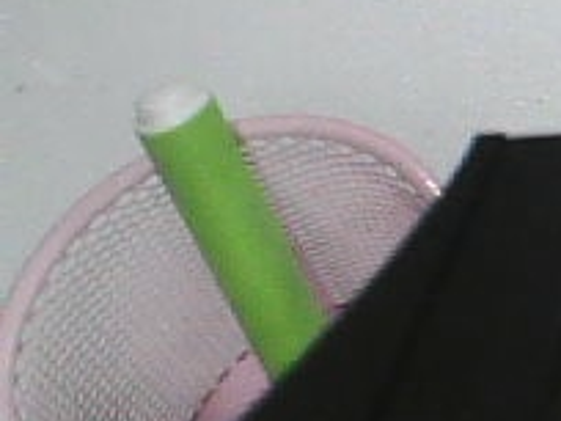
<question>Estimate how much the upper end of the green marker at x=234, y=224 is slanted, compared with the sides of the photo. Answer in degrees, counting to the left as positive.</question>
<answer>28</answer>
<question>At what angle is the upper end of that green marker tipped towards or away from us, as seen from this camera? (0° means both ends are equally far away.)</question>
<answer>towards by 28 degrees</answer>
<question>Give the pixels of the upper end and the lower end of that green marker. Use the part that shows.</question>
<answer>x=163, y=88 and x=305, y=360</answer>
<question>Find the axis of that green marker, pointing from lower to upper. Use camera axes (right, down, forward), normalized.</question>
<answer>x=-0.40, y=-0.78, z=-0.47</answer>
